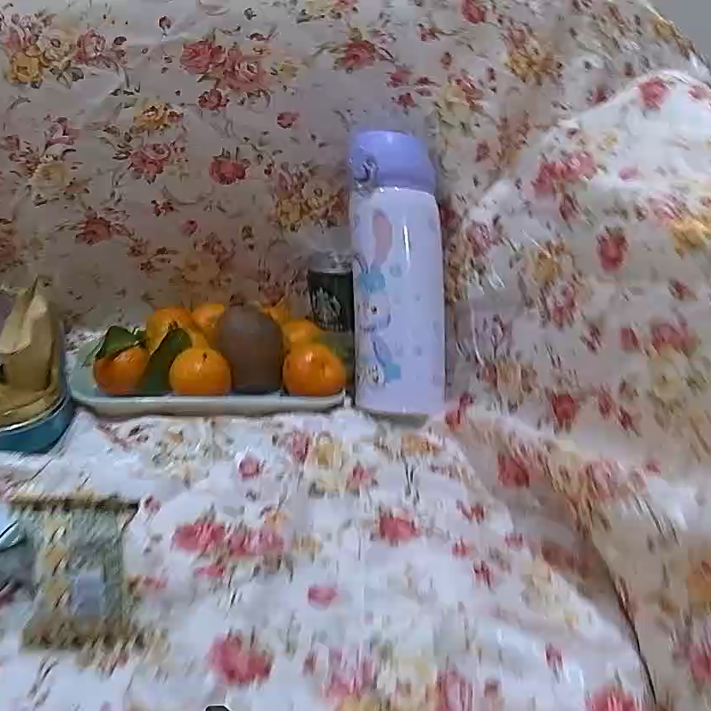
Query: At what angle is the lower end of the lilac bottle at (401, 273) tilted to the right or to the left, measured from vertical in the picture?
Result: 0 degrees.
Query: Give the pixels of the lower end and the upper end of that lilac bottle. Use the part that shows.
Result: (394, 418) and (396, 130)
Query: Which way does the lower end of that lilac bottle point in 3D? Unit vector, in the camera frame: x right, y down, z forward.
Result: (-0.08, 1.00, 0.03)
